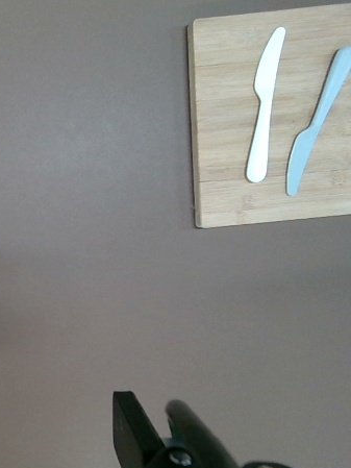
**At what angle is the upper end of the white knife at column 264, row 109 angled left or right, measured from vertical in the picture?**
6 degrees right.

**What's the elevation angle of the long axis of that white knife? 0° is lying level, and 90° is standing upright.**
0 degrees.

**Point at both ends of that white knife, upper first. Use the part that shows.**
column 272, row 28 and column 256, row 182

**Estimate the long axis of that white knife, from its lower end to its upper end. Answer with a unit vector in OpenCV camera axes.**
[0.07, -1.00, -0.07]

